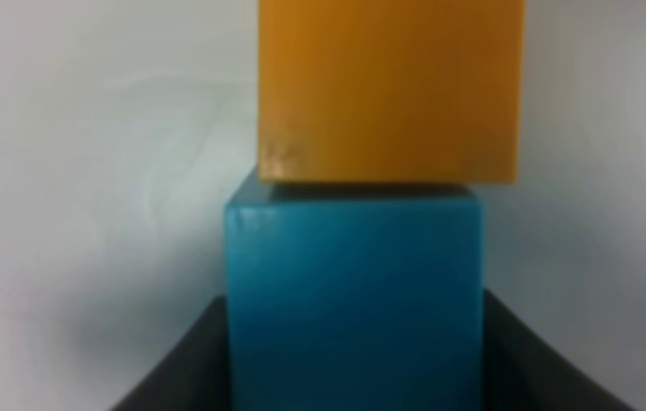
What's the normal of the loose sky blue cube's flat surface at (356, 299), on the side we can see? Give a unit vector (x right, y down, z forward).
[-0.02, 0.21, -0.98]
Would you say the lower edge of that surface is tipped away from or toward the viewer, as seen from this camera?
away from the viewer
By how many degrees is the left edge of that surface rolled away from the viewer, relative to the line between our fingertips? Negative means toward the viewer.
3
